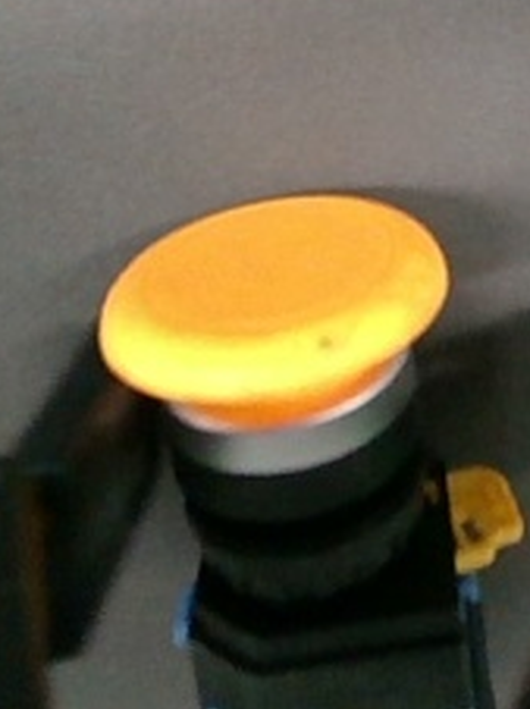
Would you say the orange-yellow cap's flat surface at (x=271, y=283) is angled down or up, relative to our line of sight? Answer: Up
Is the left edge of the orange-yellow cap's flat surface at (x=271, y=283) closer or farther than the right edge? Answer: Farther
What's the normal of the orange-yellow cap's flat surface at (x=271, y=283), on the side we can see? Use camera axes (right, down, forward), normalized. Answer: [-0.17, -0.76, -0.63]
